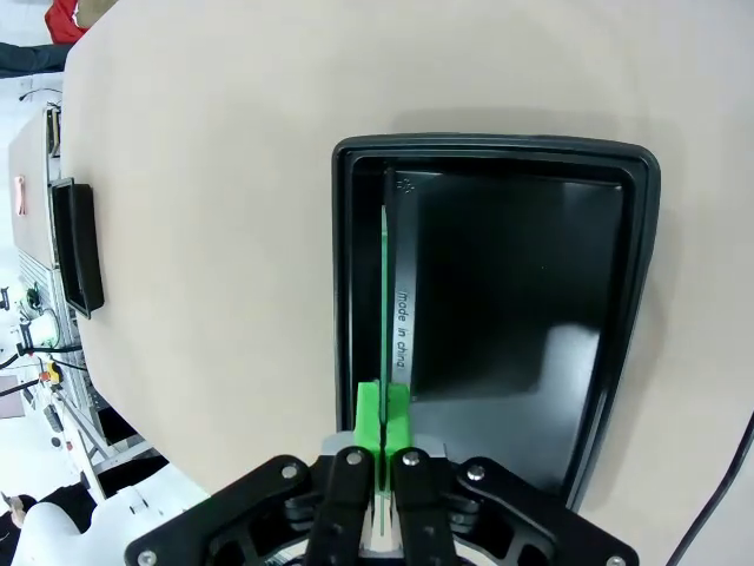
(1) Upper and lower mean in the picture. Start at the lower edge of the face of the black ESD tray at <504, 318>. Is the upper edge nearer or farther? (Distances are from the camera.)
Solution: Nearer
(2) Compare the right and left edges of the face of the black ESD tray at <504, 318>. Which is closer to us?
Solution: Right
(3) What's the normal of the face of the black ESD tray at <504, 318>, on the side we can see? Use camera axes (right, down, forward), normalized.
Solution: (-0.56, 0.21, -0.81)
